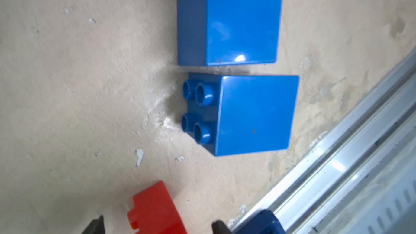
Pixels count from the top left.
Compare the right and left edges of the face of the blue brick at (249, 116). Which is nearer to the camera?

Left

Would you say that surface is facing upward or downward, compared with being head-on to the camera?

Down

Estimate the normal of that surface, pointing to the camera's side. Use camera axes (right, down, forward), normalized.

[0.43, 0.22, -0.88]

